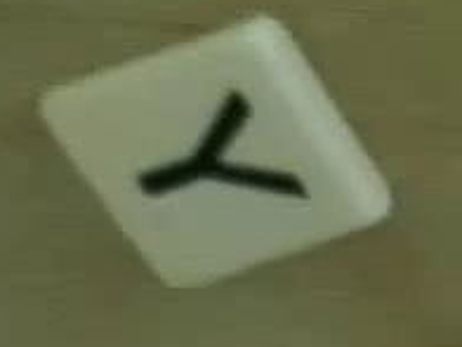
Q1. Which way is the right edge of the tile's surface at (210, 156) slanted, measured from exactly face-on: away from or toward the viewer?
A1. Toward.

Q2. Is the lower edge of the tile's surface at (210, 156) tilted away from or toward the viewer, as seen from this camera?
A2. Away.

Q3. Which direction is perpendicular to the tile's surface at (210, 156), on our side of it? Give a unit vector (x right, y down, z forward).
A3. (-0.38, 0.37, -0.85)

